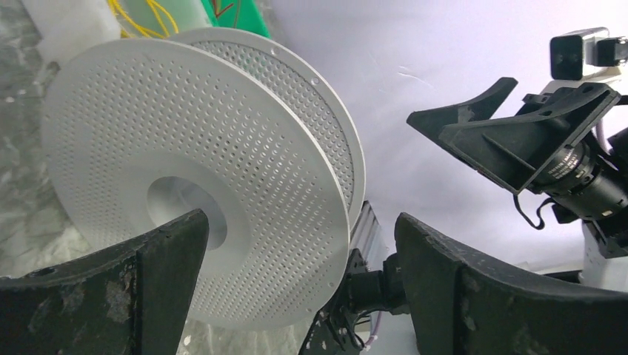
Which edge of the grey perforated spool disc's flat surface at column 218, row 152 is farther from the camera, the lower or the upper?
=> Lower
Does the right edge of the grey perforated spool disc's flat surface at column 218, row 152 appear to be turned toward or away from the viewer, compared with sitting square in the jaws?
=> Toward
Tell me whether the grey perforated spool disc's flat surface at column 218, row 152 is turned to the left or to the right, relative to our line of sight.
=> Left
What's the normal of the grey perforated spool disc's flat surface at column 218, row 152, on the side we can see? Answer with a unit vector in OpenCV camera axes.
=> x=-0.23, y=0.46, z=-0.86
